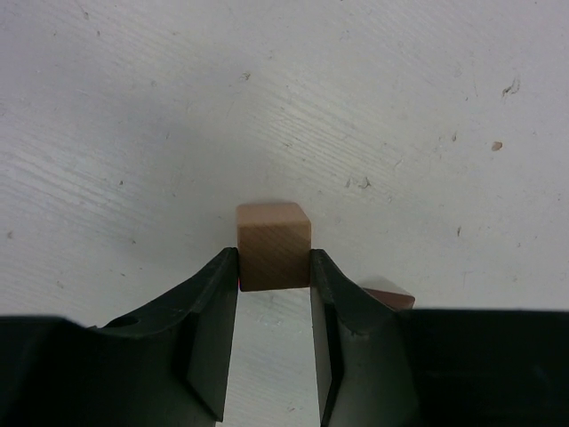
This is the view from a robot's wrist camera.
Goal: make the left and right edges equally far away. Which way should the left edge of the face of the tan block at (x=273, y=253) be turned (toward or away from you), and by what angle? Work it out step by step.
Normal (right, down, forward): x=0.13, y=0.03, z=-0.99
Result: turn it 6 degrees away from me
